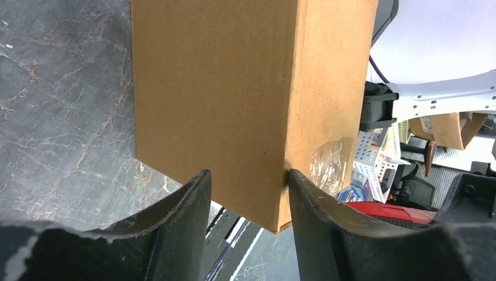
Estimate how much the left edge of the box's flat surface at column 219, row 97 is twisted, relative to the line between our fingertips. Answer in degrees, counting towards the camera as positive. -42
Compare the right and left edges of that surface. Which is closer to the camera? right
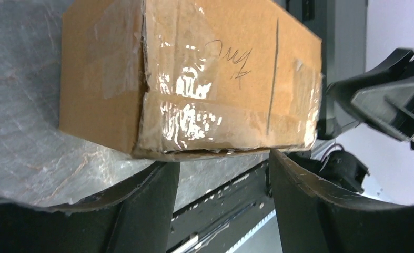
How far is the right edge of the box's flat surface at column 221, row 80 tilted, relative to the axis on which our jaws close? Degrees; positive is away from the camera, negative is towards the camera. 47
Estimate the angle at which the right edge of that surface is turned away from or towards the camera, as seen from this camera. 46° away
